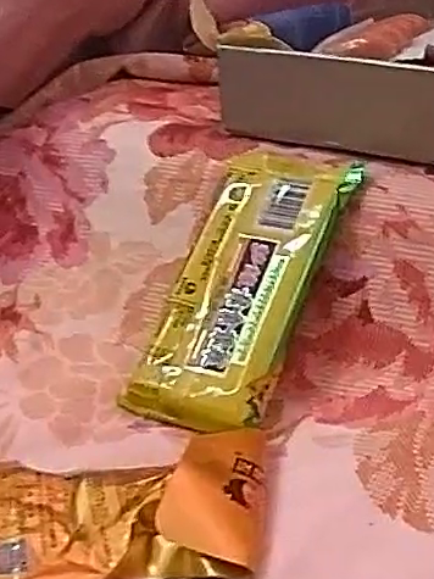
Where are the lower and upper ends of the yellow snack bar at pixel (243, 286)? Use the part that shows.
(184, 437) and (307, 137)
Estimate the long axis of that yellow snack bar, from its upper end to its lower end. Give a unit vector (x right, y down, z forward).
x=-0.36, y=0.86, z=-0.35
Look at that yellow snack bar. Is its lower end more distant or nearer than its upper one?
Nearer
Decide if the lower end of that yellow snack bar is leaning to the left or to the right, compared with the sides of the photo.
To the left
